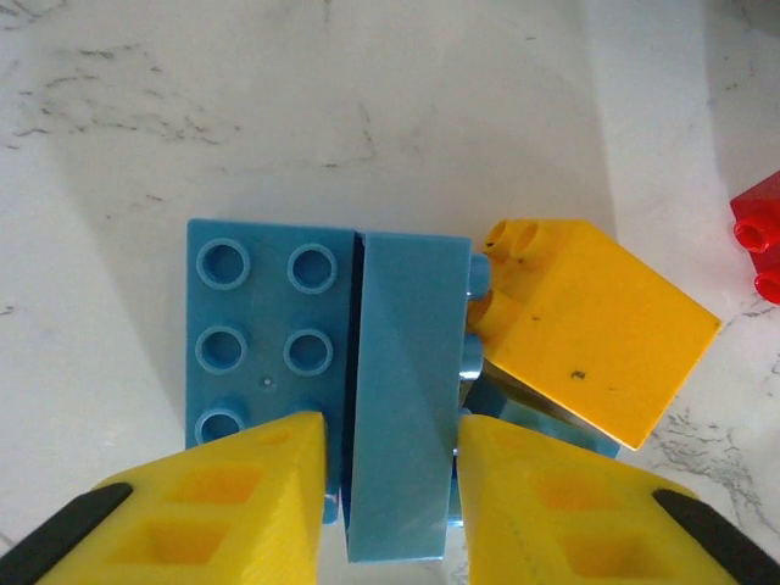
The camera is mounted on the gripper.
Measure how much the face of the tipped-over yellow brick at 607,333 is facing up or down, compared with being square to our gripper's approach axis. up by 21 degrees
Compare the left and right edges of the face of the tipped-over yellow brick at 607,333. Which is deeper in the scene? the right edge
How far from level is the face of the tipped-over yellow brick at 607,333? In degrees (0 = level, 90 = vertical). 0 degrees
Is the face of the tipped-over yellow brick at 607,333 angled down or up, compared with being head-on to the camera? down
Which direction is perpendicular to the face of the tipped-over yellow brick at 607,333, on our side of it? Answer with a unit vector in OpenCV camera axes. [0.15, 0.15, -0.98]
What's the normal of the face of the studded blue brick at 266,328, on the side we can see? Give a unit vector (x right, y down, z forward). [0.15, 0.14, -0.98]
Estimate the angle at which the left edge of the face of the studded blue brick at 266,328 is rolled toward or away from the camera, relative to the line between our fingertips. toward the camera by 9 degrees
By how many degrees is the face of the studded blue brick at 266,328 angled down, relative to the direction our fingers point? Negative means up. -22
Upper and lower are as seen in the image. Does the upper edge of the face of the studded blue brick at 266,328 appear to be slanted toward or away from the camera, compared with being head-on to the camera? toward the camera
